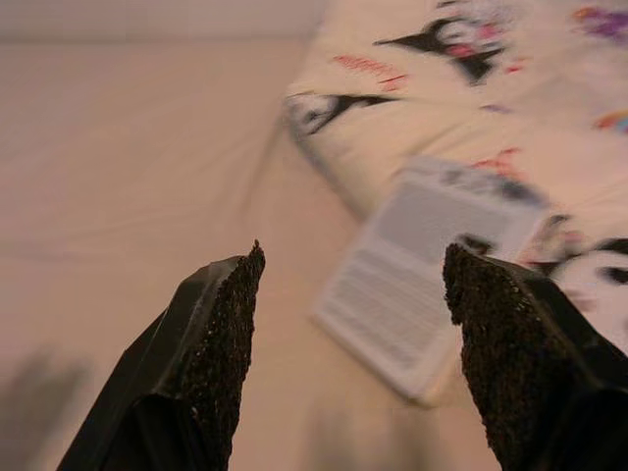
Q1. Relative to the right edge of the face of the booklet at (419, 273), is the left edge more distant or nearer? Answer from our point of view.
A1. more distant

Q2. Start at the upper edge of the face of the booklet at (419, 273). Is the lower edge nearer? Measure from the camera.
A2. yes

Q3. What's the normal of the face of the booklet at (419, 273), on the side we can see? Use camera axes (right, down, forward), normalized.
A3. [-0.54, -0.44, -0.72]

